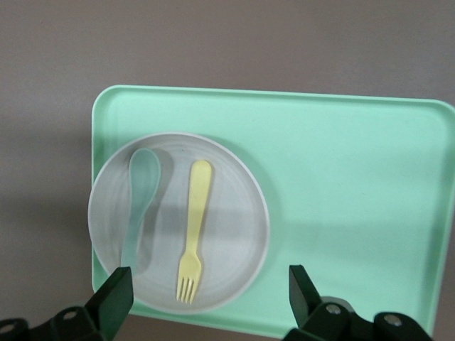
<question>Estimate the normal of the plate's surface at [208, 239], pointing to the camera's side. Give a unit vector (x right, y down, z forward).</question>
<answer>[-0.11, 0.11, -0.99]</answer>
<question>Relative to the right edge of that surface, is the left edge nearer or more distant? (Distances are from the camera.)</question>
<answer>More distant</answer>
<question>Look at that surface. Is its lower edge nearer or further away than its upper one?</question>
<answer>Further away</answer>
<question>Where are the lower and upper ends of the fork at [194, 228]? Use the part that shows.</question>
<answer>[184, 303] and [203, 160]</answer>
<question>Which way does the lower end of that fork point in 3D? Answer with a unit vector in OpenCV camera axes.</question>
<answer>[-0.14, 0.98, 0.13]</answer>
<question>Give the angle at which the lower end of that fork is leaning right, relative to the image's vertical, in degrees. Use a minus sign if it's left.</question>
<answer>-8</answer>
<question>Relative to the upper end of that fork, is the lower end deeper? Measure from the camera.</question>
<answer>Yes</answer>
